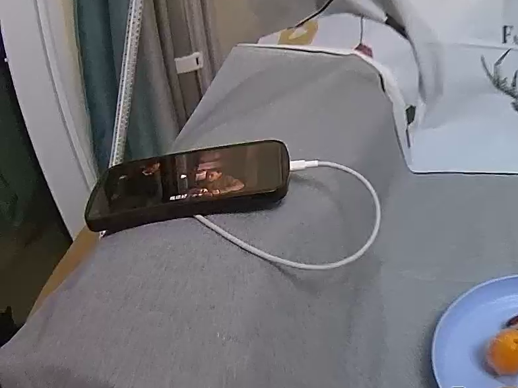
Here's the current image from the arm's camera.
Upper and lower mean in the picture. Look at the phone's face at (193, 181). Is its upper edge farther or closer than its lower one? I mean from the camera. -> Farther.
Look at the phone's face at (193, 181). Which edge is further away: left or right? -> Left.
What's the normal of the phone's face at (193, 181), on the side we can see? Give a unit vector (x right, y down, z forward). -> x=-0.14, y=-0.81, z=-0.58
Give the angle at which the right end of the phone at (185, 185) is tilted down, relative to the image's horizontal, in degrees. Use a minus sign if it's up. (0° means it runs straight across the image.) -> -9
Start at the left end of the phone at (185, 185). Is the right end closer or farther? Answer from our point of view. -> Closer.
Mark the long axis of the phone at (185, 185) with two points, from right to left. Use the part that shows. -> (290, 171) and (83, 205)
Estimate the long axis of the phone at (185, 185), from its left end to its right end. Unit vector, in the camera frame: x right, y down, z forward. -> x=0.99, y=-0.11, z=-0.07
